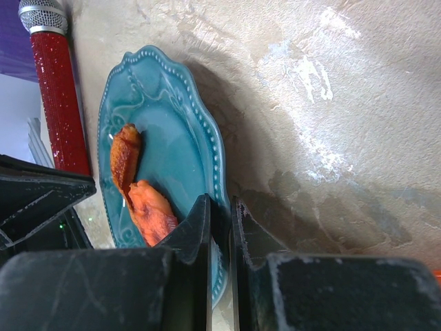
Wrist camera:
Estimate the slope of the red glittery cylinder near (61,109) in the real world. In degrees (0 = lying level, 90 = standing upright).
1 deg.
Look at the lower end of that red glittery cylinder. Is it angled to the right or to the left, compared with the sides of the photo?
Right.
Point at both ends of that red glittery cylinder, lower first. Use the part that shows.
(73,177) and (47,32)
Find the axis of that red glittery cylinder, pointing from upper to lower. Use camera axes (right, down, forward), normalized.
x=0.12, y=0.99, z=0.08
